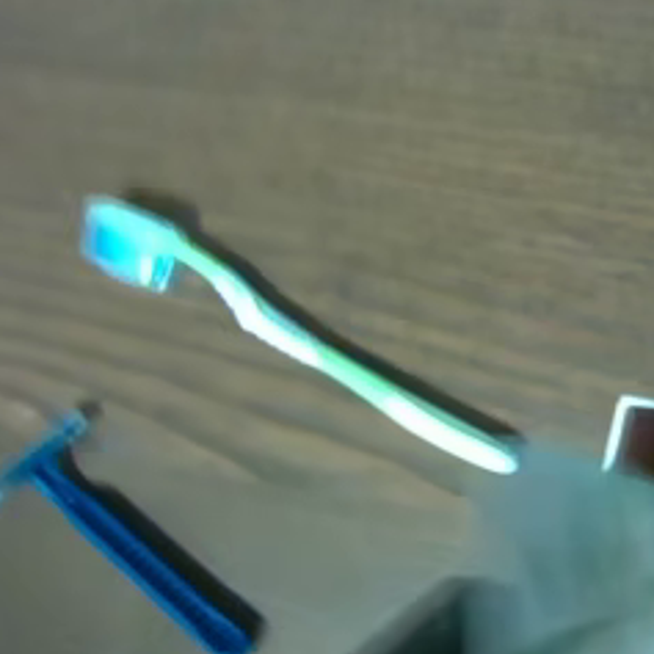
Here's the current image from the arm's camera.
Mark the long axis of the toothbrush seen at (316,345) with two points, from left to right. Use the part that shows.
(88,200) and (514,470)

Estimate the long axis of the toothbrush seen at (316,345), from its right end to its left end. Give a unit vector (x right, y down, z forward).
[-0.74, -0.49, 0.45]

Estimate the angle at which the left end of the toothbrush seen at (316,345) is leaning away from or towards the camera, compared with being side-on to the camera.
29° away.

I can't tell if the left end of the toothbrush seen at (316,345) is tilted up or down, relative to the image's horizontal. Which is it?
Up.

